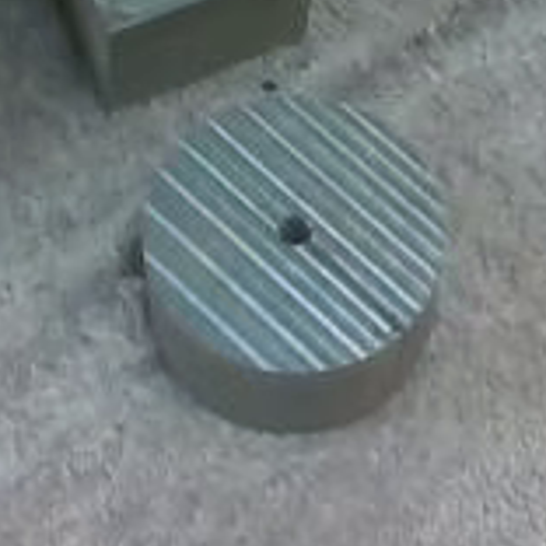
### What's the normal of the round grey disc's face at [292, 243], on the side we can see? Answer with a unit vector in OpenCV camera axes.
x=0.03, y=-0.37, z=-0.93

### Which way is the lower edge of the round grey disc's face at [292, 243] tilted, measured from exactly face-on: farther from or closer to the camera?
closer

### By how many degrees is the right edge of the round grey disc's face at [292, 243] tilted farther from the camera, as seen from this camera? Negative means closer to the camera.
2

